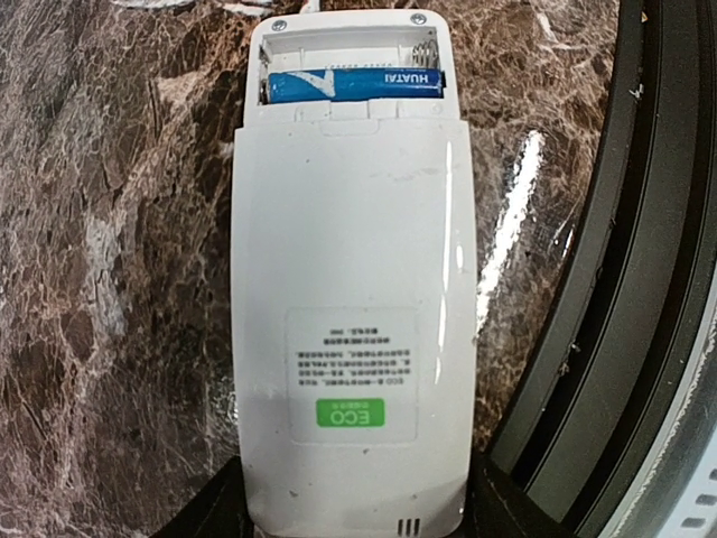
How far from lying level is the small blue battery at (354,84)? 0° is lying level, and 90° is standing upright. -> 1°
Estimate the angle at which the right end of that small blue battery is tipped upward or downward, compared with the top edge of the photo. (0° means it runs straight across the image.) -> 2° up
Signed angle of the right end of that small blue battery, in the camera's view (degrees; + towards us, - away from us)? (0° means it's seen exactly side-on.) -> 2
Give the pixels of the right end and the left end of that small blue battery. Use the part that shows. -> (442,85) and (267,90)
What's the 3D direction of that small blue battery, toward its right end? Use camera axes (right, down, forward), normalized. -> x=1.00, y=-0.01, z=-0.03
